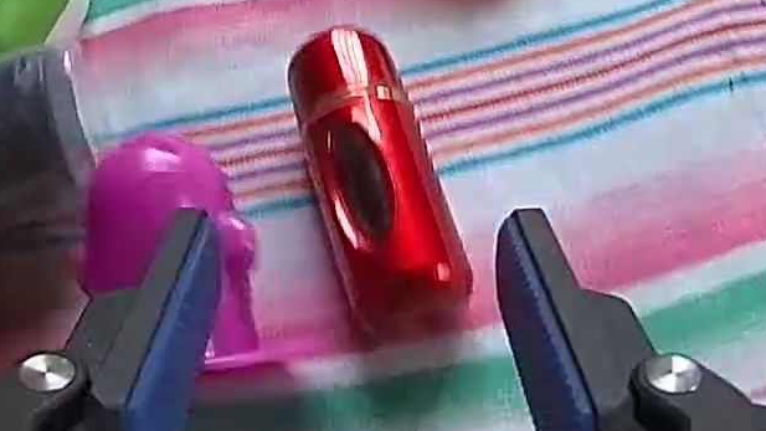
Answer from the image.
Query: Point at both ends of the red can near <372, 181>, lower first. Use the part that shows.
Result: <414, 332> and <330, 29>
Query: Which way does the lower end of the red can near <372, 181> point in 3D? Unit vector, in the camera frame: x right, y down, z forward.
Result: (0.25, 0.89, -0.39)
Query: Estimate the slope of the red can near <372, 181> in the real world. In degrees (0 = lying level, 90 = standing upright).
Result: 3 degrees
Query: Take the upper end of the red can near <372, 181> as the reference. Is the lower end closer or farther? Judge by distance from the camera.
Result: closer
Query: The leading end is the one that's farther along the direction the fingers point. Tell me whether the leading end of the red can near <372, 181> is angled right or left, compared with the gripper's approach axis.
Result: left
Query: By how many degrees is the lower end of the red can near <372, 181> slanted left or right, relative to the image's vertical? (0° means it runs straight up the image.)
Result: 16 degrees right
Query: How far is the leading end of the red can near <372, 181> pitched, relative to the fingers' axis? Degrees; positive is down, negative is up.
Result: -36
